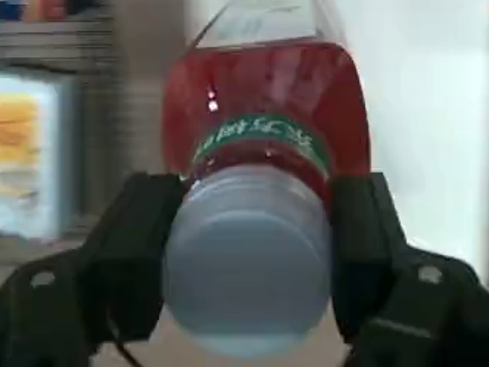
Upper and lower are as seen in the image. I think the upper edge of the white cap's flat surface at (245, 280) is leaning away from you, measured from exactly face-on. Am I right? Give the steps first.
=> Normal (right, down, forward): x=-0.13, y=0.50, z=-0.86
Result: No.
